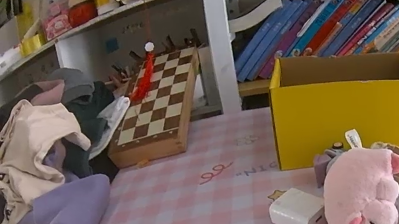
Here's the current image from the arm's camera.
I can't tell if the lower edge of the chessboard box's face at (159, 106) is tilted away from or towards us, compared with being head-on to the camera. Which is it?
Towards

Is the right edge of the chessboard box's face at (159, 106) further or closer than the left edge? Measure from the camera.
Closer

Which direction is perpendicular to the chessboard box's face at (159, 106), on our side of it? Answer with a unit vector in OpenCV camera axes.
x=-0.30, y=-0.69, z=-0.66

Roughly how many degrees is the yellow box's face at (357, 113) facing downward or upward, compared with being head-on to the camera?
Down by 21 degrees

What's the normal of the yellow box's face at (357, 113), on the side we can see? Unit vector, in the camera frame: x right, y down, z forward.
x=-0.23, y=0.35, z=-0.91

